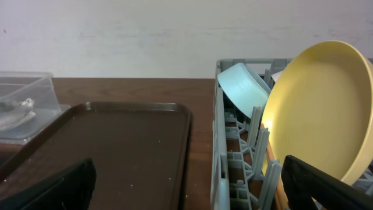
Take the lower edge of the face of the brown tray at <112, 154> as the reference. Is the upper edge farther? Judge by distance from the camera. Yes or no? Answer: yes
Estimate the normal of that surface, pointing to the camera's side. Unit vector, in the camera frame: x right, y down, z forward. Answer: (-0.04, -0.86, -0.51)
